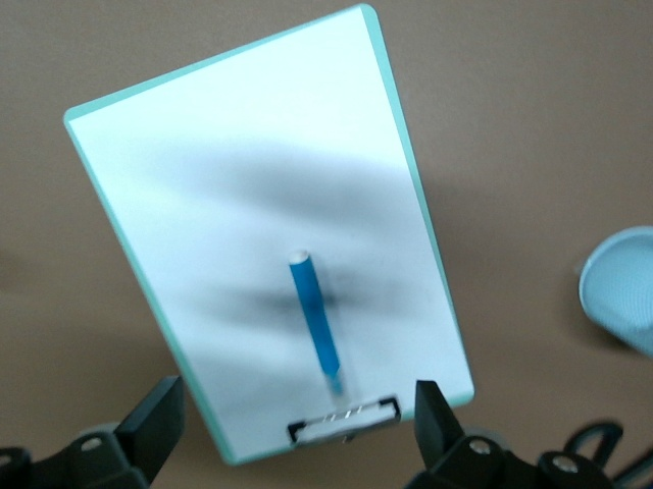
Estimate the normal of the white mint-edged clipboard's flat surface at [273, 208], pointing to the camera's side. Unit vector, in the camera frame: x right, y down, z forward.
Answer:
(-0.01, 0.24, -0.97)
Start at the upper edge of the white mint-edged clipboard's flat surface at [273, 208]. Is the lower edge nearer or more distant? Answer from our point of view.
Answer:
More distant.
